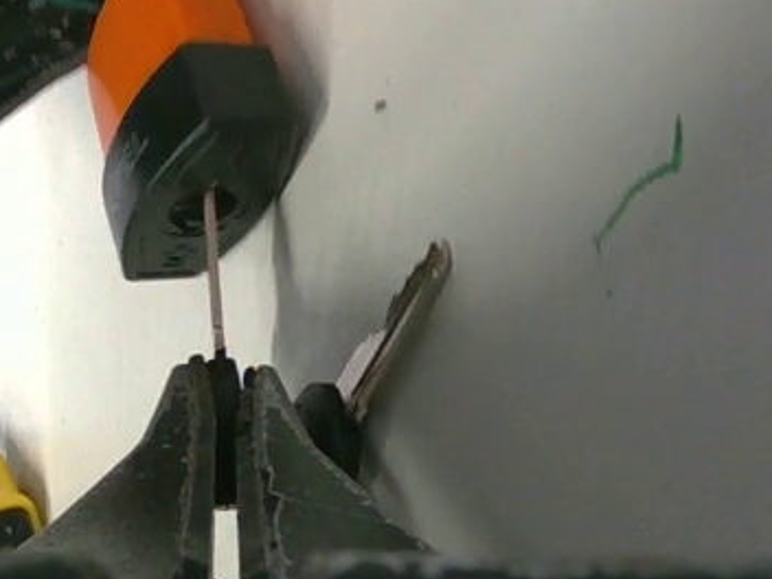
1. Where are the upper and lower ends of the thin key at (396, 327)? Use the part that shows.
(452, 245) and (340, 409)
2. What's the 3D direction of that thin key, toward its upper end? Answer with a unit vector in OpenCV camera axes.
[0.44, -0.68, -0.58]
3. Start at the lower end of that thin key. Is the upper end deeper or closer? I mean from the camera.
Closer.
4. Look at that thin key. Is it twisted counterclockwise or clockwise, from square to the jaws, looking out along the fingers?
CW.
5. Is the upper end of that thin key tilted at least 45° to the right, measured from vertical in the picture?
Nope.
